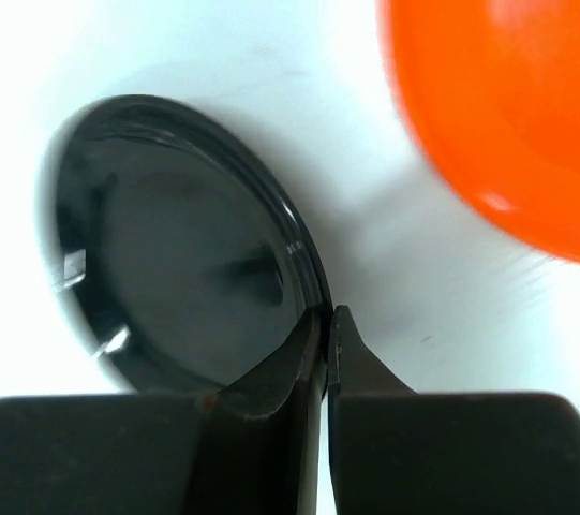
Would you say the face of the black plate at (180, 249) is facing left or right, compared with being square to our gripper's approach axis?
left
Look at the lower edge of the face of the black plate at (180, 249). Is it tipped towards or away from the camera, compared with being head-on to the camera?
away
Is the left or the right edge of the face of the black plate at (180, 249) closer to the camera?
right
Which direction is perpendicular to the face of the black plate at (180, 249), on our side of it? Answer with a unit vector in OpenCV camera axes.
x=-0.43, y=0.35, z=-0.83
